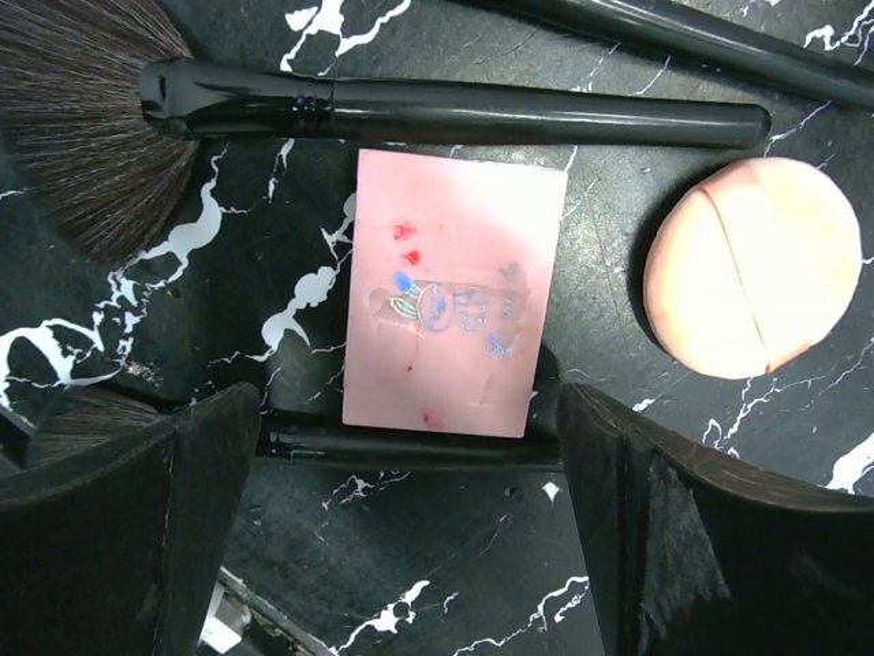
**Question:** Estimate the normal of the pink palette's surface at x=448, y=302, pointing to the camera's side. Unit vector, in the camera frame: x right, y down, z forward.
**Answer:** x=0.05, y=0.28, z=-0.96

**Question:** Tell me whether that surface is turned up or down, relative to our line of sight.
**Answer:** Down.

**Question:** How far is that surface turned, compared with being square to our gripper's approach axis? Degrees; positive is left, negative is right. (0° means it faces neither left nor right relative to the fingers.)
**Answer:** -2

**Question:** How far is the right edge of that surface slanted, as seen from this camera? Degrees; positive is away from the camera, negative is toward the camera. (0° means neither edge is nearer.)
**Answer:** 4

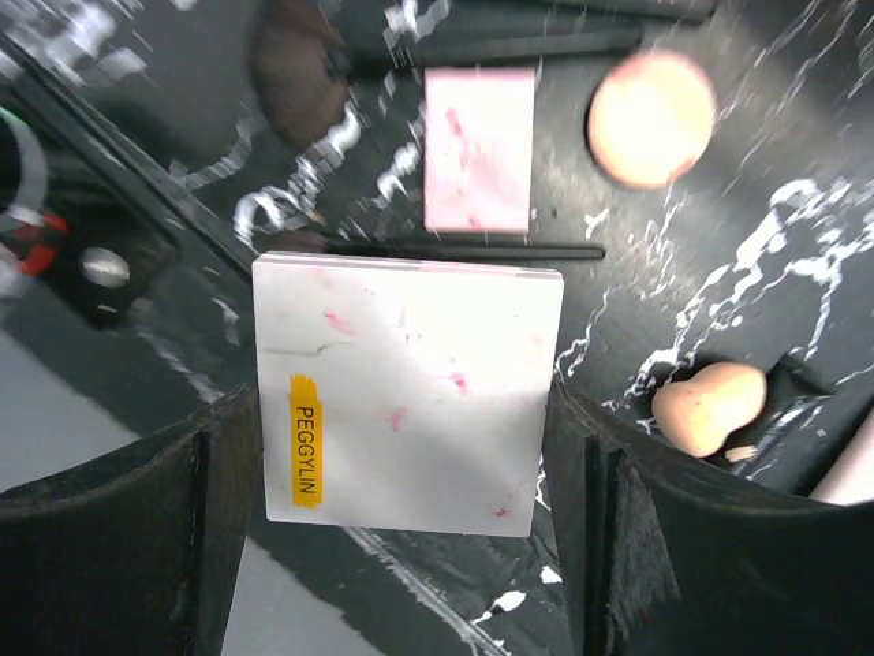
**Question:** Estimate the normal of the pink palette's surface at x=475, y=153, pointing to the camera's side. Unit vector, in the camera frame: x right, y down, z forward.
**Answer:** x=-0.07, y=0.18, z=-0.98

